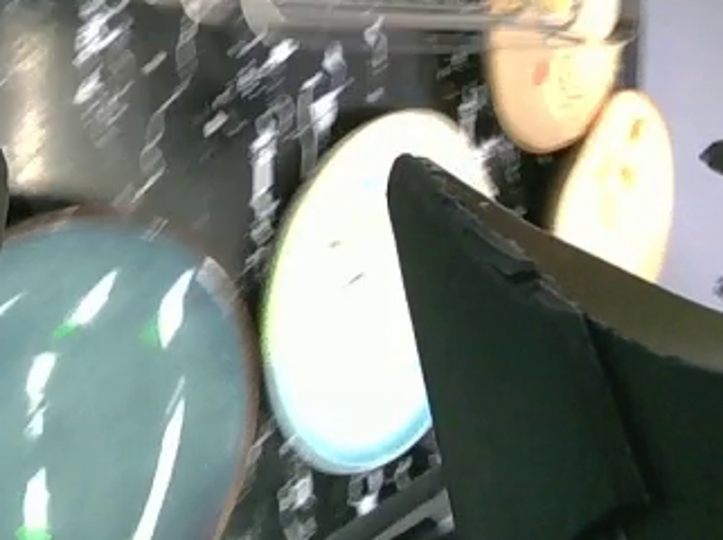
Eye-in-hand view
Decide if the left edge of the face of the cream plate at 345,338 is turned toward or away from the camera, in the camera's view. Toward.
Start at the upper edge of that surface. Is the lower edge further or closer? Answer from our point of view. Further.
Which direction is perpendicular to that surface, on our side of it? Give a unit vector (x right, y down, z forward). (0.79, 0.21, -0.57)
